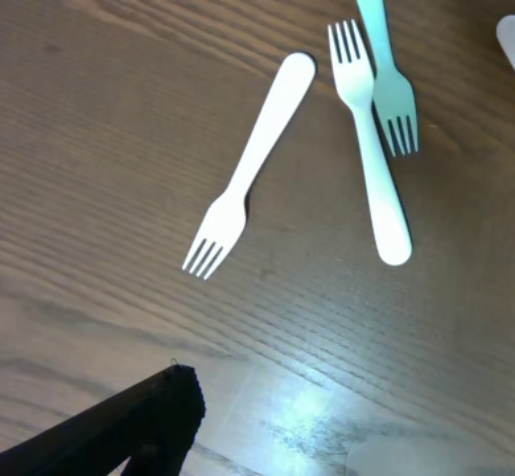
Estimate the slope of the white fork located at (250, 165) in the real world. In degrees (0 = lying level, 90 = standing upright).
1 degree.
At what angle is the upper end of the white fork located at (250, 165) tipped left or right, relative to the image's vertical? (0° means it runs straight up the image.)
26 degrees right.
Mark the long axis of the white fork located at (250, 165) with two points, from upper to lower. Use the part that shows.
(305, 53) and (196, 276)
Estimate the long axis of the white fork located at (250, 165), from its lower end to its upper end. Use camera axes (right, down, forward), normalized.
x=0.42, y=-0.90, z=-0.11
